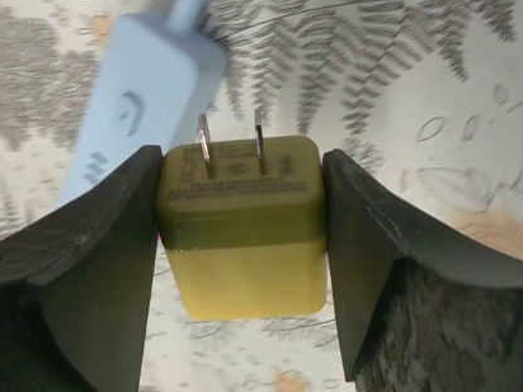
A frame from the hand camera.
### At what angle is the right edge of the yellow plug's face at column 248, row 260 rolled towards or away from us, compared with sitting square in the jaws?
towards by 1 degree

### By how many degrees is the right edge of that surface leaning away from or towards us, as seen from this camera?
towards by 2 degrees

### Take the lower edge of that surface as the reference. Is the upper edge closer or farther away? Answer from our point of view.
closer

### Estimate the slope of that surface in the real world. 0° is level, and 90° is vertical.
32 degrees

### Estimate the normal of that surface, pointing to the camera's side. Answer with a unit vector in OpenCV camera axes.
x=-0.01, y=0.70, z=-0.72

